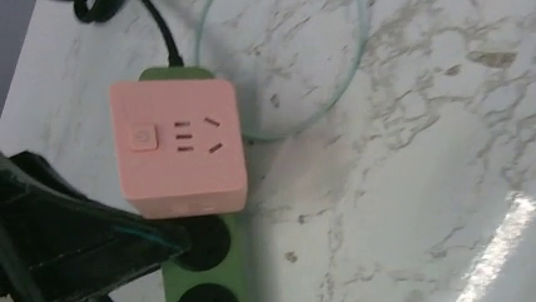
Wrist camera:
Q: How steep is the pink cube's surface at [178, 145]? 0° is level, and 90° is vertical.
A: 48 degrees.
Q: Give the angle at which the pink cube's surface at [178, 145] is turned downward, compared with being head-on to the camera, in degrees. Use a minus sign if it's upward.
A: -14
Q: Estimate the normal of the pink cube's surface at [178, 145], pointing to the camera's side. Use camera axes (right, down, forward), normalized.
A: x=0.07, y=-0.24, z=-0.97
